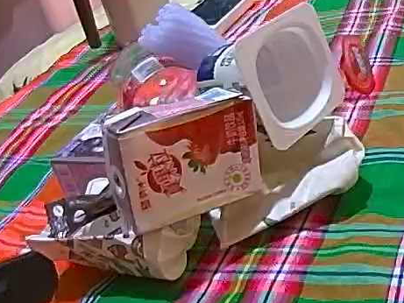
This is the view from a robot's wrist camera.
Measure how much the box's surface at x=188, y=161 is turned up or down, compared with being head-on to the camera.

down by 13 degrees

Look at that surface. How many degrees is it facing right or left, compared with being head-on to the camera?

right by 22 degrees

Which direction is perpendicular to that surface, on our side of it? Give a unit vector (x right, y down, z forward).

(0.39, 0.20, -0.90)

